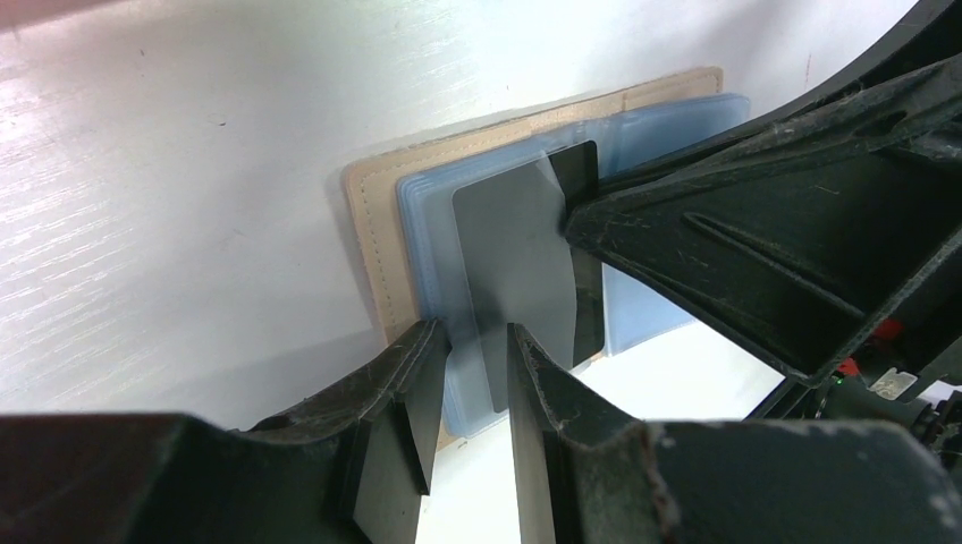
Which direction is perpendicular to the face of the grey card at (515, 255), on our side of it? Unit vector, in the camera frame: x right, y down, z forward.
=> x=0.48, y=0.30, z=-0.83
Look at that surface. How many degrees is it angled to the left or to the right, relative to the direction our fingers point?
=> 34° right
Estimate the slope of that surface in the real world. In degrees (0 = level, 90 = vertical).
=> 5°
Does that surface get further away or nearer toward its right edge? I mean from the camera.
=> further away
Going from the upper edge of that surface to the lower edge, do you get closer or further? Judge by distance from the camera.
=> further
